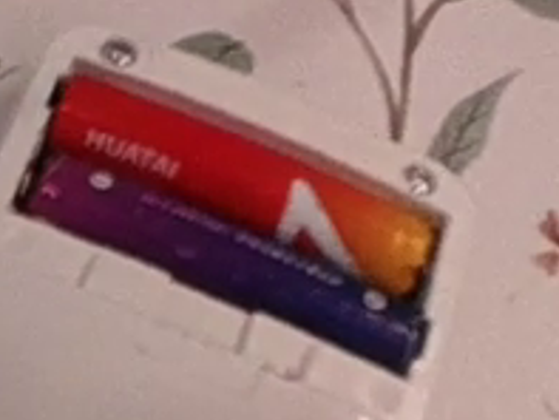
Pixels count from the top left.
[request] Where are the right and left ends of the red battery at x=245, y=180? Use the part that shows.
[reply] x=429, y=266 and x=56, y=107
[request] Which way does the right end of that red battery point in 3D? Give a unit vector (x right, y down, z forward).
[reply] x=0.92, y=0.38, z=0.10
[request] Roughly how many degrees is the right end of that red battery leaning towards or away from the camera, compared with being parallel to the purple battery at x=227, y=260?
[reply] 2° towards.
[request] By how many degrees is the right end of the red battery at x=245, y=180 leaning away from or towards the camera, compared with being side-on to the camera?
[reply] 4° away.
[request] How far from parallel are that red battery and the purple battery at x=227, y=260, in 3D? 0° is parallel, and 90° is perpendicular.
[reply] 2°.
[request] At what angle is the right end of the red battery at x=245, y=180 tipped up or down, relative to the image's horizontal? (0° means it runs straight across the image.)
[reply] 23° down.
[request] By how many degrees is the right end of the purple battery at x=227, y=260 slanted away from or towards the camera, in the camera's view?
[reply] 6° away.
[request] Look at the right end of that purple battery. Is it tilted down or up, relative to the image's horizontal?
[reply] Down.
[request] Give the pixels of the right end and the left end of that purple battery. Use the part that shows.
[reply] x=421, y=350 and x=28, y=182
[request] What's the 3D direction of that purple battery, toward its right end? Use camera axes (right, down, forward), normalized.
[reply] x=0.91, y=0.38, z=0.13
